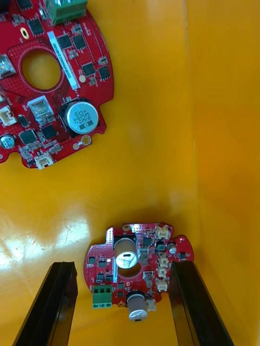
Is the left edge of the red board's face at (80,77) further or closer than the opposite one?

Closer

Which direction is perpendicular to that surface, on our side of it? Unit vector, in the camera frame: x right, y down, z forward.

[0.44, 0.31, -0.85]

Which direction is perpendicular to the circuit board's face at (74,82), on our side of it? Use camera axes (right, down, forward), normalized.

[0.44, 0.30, -0.85]

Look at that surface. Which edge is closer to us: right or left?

The left edge

